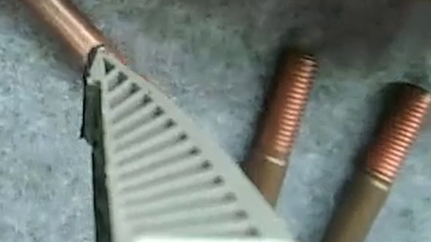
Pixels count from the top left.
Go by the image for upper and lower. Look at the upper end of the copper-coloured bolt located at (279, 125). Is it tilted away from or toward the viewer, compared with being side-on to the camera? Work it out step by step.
Ends: upper (302, 53); lower (256, 198)
Axis, lower to upper (right, down, forward): x=0.30, y=-0.93, z=-0.20
Result: Toward

